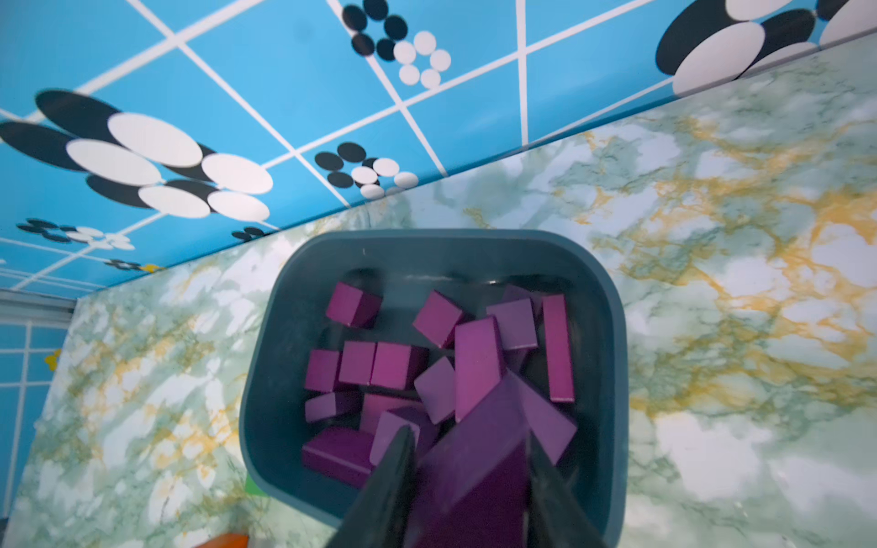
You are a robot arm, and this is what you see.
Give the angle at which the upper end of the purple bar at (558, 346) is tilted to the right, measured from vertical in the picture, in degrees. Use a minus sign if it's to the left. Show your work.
Ends: upper (553, 294); lower (563, 402)
Result: -5
